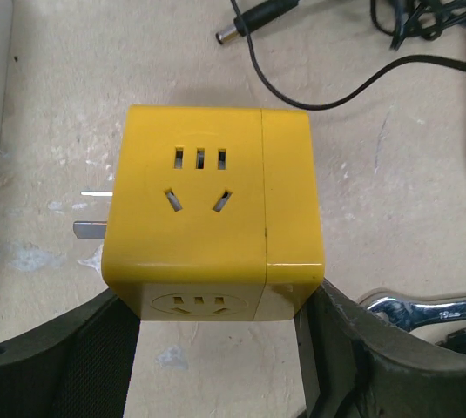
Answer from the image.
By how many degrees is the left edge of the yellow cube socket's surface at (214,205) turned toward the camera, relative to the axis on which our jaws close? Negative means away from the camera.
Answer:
2
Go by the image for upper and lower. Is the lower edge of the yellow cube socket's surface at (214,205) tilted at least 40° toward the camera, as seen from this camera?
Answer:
No
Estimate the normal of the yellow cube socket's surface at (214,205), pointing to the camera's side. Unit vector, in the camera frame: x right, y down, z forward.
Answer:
[0.03, -0.39, -0.92]
